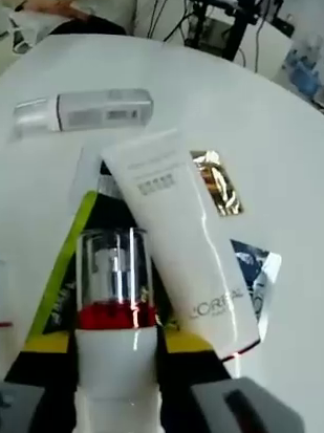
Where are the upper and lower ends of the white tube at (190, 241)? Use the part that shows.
(136, 131) and (230, 355)
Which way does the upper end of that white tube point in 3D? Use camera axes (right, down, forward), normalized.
(-0.36, -0.86, 0.36)
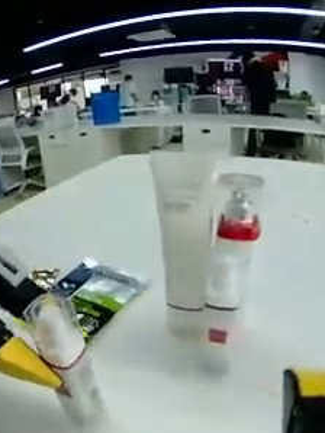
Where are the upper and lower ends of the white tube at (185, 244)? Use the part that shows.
(182, 150) and (184, 338)
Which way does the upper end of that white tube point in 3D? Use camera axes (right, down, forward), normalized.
(-0.05, -0.95, -0.31)
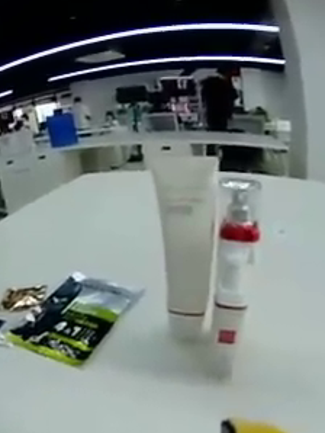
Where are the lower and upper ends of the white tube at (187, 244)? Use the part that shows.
(186, 339) and (181, 149)
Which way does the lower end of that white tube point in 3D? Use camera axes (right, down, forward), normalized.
(0.06, 0.97, 0.25)
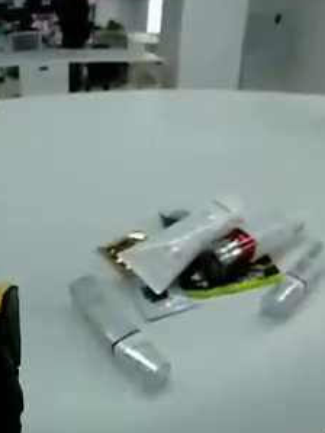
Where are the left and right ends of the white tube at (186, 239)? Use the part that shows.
(134, 275) and (237, 200)
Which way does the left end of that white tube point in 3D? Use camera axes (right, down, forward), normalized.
(-0.69, 0.42, -0.58)
